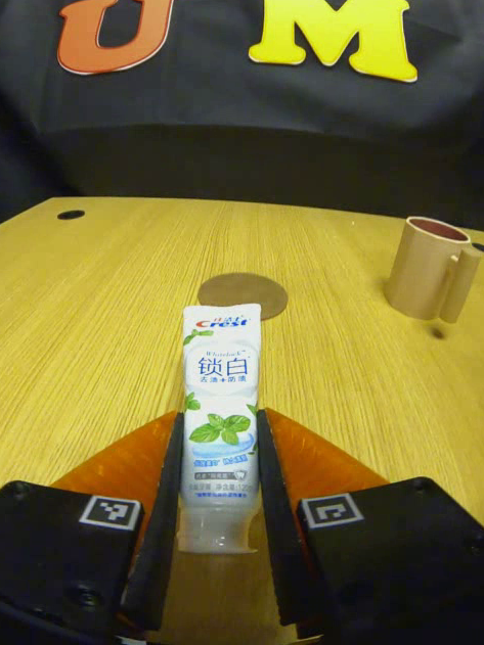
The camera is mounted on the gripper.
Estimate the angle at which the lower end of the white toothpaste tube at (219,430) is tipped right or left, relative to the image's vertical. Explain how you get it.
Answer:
Ends: lower (217,553); upper (222,303)
Result: Left by 1°.
